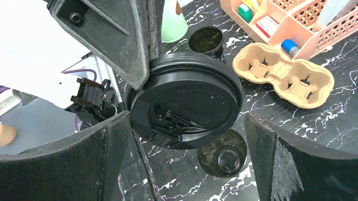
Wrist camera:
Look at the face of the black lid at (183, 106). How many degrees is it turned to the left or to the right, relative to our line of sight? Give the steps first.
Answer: Normal (right, down, forward): x=0.00, y=0.72, z=-0.69
Result: To the right by 1°
